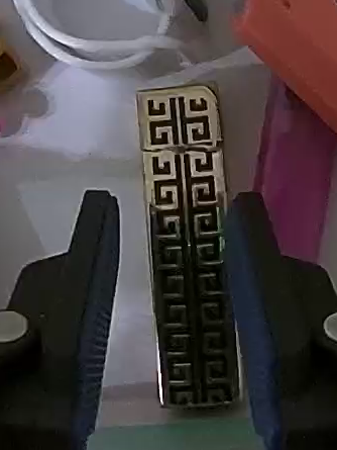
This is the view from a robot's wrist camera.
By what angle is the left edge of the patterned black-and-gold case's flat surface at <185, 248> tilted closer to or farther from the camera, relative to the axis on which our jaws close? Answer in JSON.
{"direction": "farther", "degrees": 8}
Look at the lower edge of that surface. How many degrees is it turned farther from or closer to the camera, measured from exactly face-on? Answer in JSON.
{"direction": "farther", "degrees": 2}
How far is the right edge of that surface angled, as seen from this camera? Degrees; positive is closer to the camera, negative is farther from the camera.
6
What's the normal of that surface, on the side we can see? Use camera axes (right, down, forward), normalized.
(-0.13, 0.00, -0.99)
